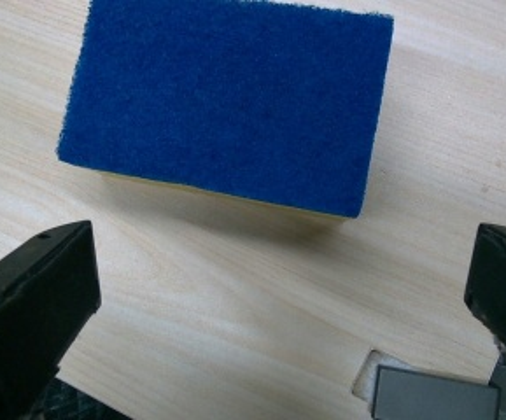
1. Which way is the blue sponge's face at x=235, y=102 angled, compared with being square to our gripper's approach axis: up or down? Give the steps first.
Normal (right, down, forward): [-0.11, -0.07, -0.99]
Fingers: [-0.02, -0.31, 0.95]
Result: up
